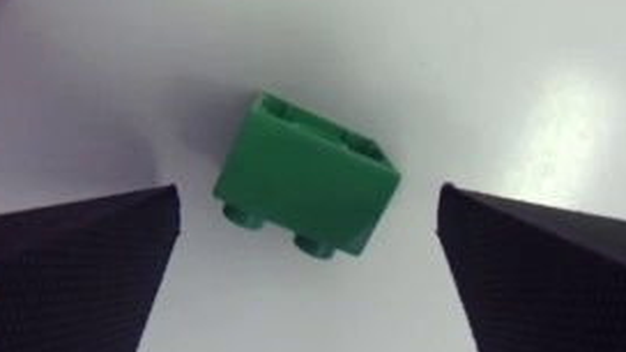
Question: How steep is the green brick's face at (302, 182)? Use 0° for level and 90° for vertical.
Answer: 3°

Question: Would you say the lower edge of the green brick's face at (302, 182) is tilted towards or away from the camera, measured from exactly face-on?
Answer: away

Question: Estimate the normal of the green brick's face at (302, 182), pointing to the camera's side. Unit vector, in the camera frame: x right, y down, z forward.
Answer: (0.02, 0.32, -0.95)

